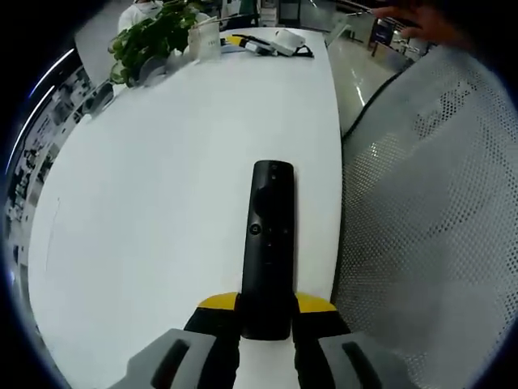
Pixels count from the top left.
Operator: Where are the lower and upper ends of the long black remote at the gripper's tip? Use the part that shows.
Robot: 264,340 and 274,160
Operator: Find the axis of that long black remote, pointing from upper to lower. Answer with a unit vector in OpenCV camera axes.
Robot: x=-0.08, y=0.91, z=-0.42
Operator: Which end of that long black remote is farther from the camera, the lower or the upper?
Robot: Upper
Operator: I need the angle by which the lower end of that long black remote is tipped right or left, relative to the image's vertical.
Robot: 3° left
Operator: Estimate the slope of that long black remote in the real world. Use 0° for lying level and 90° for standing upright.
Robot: 2°
